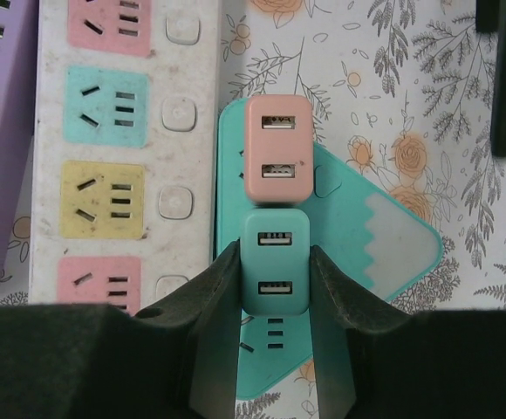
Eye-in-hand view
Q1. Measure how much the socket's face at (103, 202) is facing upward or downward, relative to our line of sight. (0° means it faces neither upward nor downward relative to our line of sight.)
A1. 1 degree up

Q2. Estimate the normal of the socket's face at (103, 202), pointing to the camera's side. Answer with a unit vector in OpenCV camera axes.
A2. x=0.21, y=0.00, z=-0.98

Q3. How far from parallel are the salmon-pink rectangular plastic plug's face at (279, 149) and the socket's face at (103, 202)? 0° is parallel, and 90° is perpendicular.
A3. 10 degrees

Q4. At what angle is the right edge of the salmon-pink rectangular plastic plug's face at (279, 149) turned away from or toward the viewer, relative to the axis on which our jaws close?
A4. 7 degrees away

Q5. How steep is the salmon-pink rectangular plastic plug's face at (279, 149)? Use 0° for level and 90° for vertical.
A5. 10 degrees

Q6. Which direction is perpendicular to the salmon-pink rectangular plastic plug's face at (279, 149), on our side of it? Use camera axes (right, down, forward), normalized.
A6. x=0.04, y=-0.01, z=-1.00

